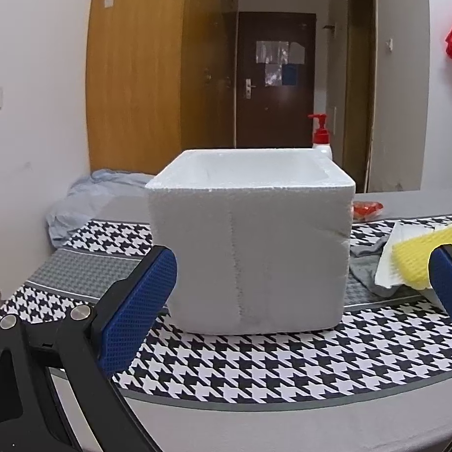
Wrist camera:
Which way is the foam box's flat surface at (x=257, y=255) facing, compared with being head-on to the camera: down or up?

Down

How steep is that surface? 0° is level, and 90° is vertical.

90 degrees

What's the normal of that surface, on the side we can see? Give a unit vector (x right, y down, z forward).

[-0.08, 0.42, -0.90]

